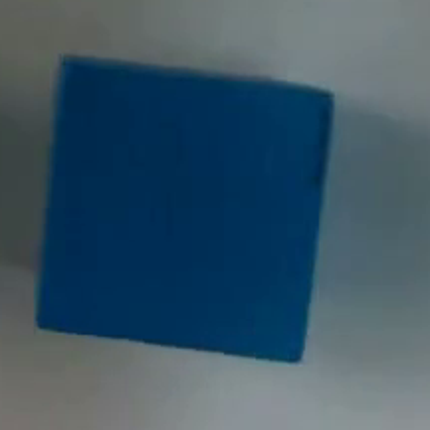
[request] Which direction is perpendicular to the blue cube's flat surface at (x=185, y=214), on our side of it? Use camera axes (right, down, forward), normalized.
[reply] [0.12, 0.12, -0.99]
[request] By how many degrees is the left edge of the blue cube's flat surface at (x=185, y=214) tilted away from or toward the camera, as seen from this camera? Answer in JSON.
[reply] {"direction": "toward", "degrees": 6}
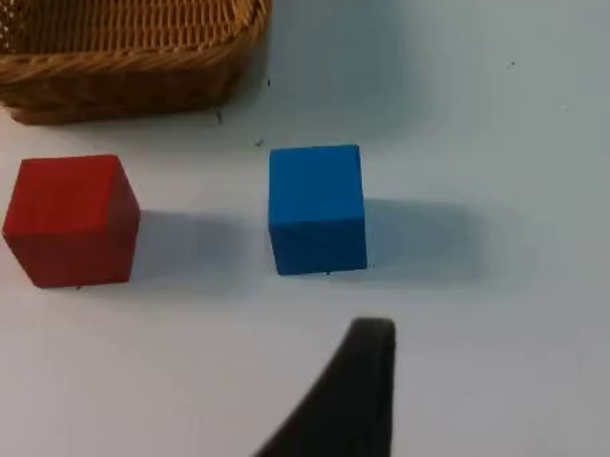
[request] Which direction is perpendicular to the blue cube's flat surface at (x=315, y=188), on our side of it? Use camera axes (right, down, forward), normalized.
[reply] [-0.10, -0.58, -0.81]
